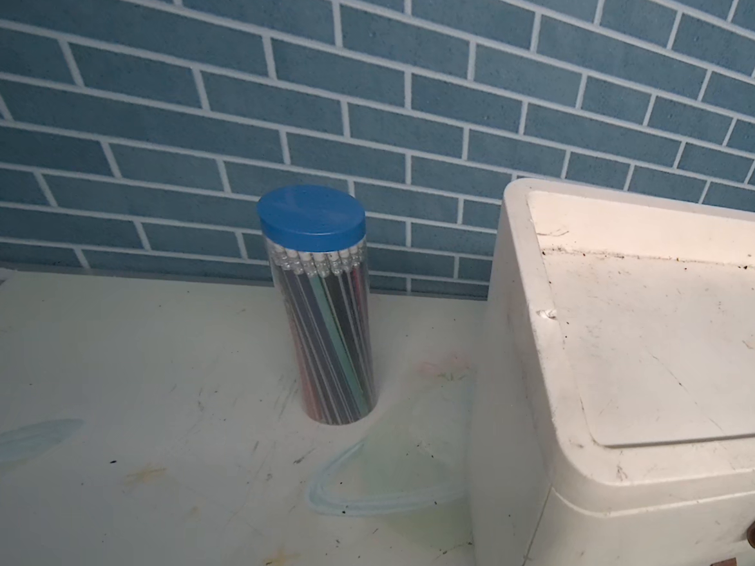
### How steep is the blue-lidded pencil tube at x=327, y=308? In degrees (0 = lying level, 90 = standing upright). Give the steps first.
Ends: lower x=344, y=424; upper x=309, y=185
Axis, upper to lower (right, down, forward): x=0.02, y=0.82, z=0.57
Up: x=-0.02, y=-0.80, z=-0.60
Result: 88 degrees

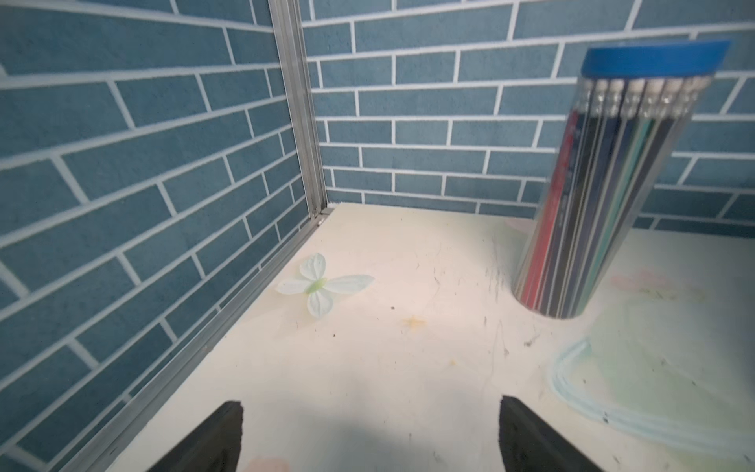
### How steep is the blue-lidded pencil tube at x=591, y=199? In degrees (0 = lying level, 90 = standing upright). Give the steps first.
Ends: upper x=660, y=42; lower x=541, y=314
Axis, lower to upper (right, down, forward): x=-0.03, y=-0.86, z=-0.52
Up: x=-0.04, y=-0.85, z=-0.52
Result: 89 degrees

